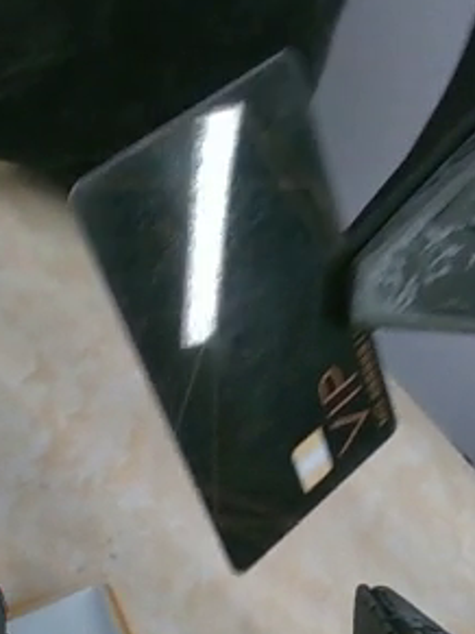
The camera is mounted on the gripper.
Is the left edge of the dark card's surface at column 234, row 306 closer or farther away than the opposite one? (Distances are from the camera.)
Closer.
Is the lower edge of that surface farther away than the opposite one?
Yes.
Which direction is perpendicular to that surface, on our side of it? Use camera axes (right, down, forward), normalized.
[0.66, 0.15, -0.74]
